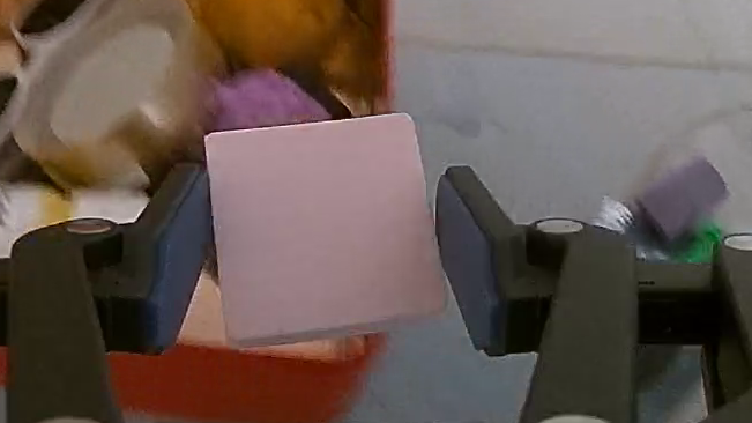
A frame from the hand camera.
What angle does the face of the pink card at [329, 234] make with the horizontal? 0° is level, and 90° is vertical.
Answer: 15 deg.
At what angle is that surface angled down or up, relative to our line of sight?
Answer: 15 deg up.
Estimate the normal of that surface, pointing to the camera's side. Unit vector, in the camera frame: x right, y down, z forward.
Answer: [0.02, -0.28, -0.96]
